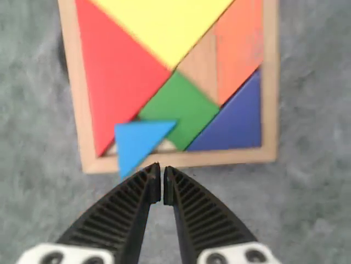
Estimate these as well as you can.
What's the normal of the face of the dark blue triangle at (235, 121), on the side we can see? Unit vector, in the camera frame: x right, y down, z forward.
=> (0.09, 0.18, -0.98)
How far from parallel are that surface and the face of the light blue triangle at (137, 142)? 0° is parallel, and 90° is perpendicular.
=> 3°
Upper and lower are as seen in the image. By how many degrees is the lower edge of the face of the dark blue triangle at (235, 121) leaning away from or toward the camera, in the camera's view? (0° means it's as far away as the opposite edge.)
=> away by 8°
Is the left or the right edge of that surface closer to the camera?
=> left
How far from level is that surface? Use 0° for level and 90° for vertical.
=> 3°
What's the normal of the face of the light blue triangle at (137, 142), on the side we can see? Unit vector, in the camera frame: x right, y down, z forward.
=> (0.05, 0.15, -0.99)
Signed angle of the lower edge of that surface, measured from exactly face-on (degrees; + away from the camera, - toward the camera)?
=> 11
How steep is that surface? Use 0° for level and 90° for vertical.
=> 0°
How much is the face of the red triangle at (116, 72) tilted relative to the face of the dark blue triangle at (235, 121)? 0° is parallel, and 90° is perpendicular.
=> 4°
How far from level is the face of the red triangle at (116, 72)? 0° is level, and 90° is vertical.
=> 1°
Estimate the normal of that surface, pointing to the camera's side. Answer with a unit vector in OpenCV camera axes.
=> (0.03, 0.14, -0.99)
